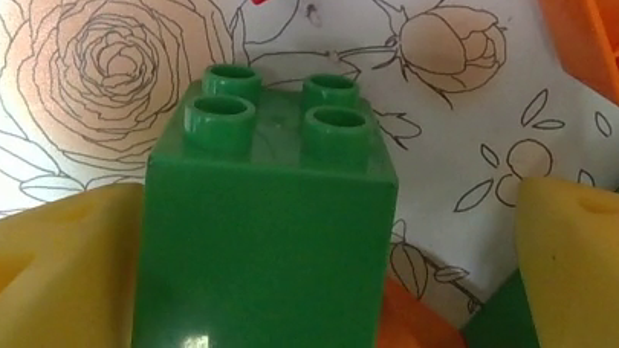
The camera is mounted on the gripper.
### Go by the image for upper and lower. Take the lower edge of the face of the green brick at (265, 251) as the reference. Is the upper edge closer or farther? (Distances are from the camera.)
closer

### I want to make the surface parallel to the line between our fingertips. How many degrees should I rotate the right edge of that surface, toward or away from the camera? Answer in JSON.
{"turn": "toward", "degrees": 2}

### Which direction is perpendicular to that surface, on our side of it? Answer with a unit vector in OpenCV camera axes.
x=0.01, y=0.44, z=-0.90

